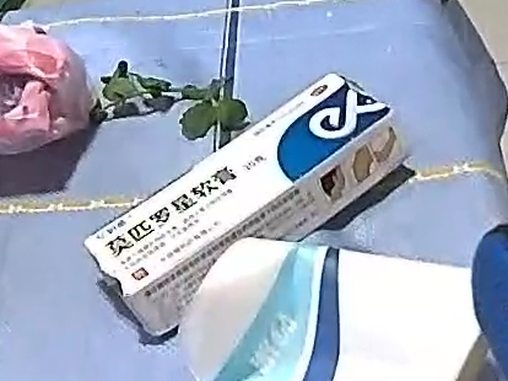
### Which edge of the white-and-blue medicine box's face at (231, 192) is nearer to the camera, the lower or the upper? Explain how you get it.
Normal (right, down, forward): [-0.20, -0.70, -0.69]
Result: The lower edge.

